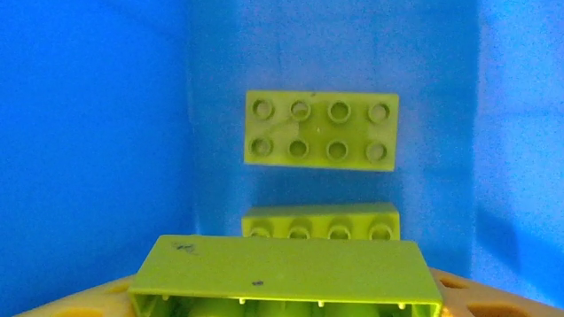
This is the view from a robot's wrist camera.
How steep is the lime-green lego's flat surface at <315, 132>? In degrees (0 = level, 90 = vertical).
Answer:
1°
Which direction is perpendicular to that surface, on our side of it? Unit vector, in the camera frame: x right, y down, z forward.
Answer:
(-0.13, 0.09, -0.99)
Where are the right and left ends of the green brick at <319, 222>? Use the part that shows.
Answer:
<399, 223> and <242, 221>
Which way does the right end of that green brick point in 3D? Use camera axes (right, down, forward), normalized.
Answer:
(1.00, -0.01, -0.07)
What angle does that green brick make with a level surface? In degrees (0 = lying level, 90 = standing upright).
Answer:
4°
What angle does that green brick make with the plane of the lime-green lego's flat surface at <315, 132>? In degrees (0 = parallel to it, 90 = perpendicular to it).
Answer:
4°
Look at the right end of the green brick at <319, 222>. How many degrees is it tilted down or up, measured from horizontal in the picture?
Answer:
0°
